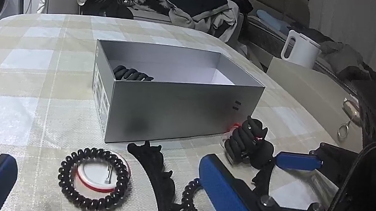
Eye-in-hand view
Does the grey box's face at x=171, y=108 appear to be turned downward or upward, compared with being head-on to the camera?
down
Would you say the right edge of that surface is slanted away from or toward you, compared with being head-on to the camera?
away
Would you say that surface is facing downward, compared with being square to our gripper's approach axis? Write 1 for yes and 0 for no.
1
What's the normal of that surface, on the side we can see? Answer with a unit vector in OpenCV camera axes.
x=0.45, y=0.57, z=-0.69
